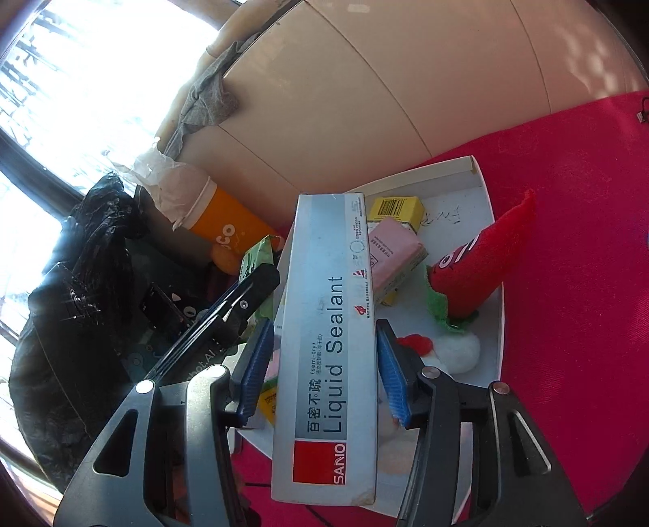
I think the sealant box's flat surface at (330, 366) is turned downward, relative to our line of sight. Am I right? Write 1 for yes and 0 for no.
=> 0
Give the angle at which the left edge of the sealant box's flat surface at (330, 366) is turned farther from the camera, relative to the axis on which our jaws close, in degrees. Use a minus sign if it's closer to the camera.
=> 4
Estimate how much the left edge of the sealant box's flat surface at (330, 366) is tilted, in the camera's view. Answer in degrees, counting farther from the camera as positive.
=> 2
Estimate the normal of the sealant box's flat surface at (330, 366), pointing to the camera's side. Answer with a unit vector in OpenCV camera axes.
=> [-0.05, -0.55, -0.83]
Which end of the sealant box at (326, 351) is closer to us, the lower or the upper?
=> lower
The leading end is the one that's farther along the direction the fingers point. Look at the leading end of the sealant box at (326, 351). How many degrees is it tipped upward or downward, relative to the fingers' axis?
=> up by 42 deg
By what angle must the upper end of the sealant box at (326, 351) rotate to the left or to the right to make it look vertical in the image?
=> turn it left by 1 deg
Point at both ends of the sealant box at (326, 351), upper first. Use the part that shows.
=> (329, 192) and (322, 505)
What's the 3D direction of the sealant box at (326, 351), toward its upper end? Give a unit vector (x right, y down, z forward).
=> [0.02, -0.84, 0.55]
